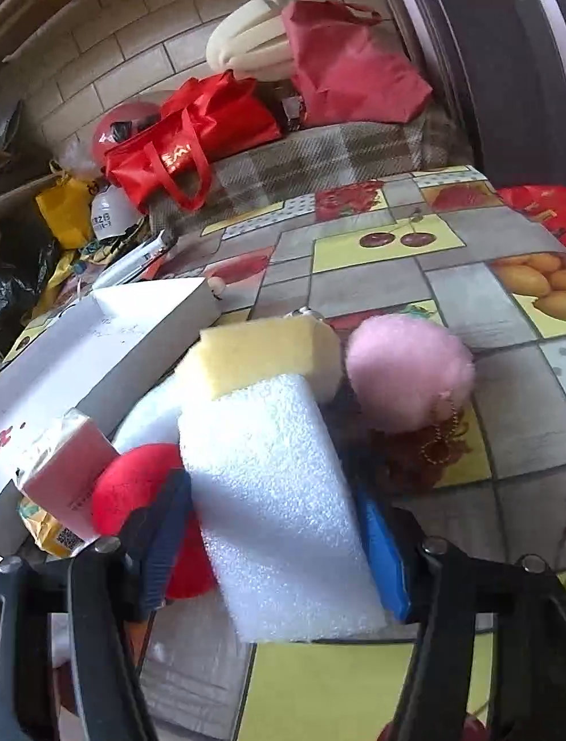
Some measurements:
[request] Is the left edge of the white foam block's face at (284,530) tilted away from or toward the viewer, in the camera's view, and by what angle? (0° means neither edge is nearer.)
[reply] Away from the viewer by 14 degrees
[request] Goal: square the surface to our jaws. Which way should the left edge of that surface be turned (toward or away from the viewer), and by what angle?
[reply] Turn it toward the viewer by 16 degrees
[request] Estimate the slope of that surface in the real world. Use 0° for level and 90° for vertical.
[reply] 26 degrees
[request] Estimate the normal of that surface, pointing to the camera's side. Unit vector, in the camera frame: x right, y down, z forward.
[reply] (-0.24, -0.39, -0.89)
